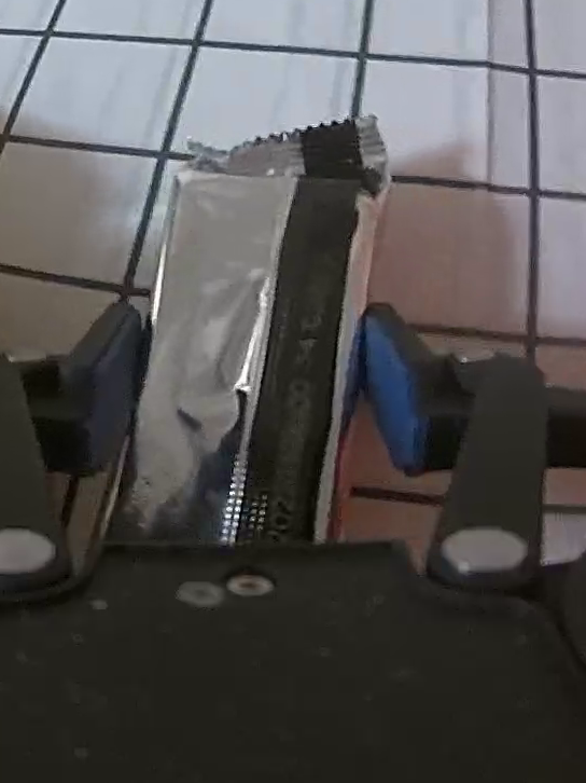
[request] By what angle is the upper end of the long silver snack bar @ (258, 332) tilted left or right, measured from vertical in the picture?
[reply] 11 degrees right
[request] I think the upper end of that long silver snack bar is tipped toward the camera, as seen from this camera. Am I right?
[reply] Nope
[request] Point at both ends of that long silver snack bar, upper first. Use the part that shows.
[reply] (300, 103) and (215, 558)
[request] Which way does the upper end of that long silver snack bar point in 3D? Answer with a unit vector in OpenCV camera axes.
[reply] x=0.16, y=-0.97, z=0.19
